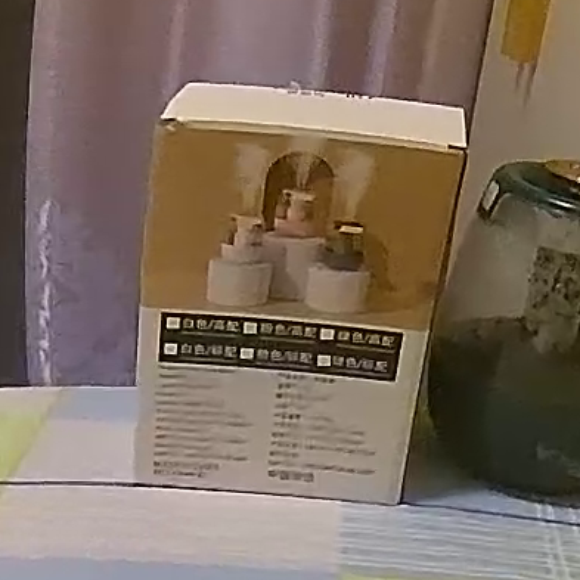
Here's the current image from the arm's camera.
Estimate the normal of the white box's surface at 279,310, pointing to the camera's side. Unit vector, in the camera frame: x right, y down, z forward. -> [-0.09, 0.28, -0.95]
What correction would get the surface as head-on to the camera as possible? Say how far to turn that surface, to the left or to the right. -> Turn it to the right by 6 deg
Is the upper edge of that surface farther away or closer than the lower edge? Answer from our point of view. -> Closer
